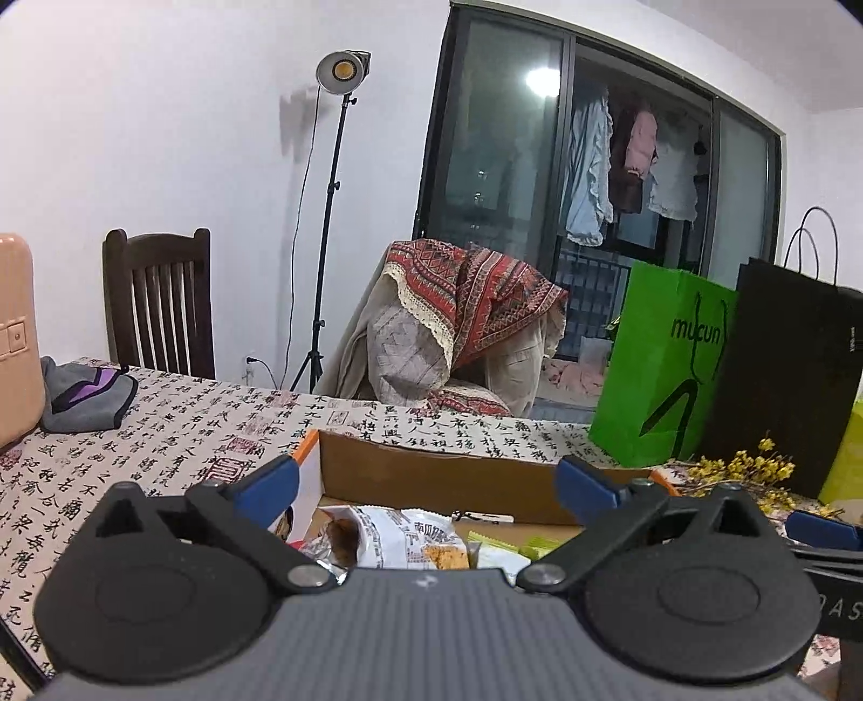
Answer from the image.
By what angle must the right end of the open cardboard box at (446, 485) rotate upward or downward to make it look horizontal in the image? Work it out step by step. Ends: right (580, 497); left (313, 463)
Result: Turn it 7° upward
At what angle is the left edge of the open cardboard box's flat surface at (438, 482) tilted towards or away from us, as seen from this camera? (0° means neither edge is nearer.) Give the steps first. Normal (right, down, forward): x=-0.03, y=0.25, z=-0.97
Result: 1° away from us
